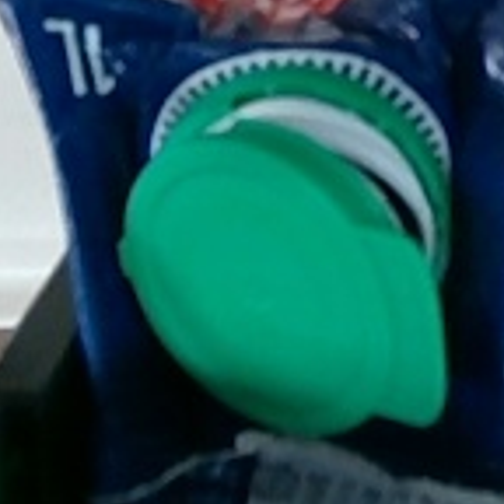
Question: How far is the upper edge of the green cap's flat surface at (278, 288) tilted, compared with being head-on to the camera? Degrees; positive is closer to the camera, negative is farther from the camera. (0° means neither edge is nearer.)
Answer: 36

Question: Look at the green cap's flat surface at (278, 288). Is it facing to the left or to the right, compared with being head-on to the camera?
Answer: left

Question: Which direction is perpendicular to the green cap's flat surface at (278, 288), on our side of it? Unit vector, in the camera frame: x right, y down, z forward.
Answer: x=-0.34, y=0.53, z=-0.78

